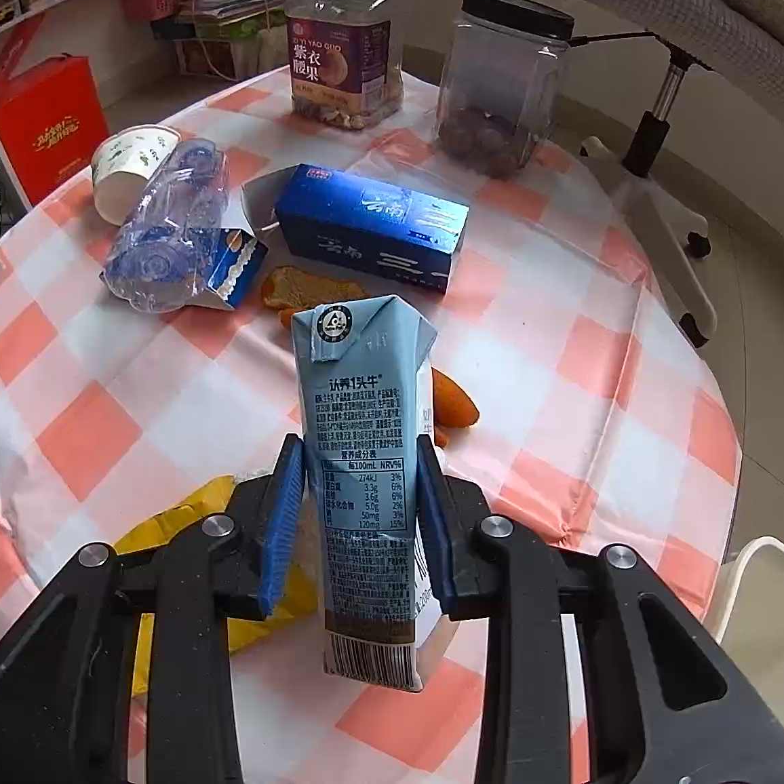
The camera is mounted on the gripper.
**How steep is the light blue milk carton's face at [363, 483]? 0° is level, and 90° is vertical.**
30°

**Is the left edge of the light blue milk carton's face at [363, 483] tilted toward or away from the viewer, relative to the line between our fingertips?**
away from the viewer

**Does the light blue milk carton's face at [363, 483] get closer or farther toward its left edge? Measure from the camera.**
farther

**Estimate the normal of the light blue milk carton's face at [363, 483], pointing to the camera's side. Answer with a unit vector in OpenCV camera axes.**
[-0.23, -0.05, -0.97]

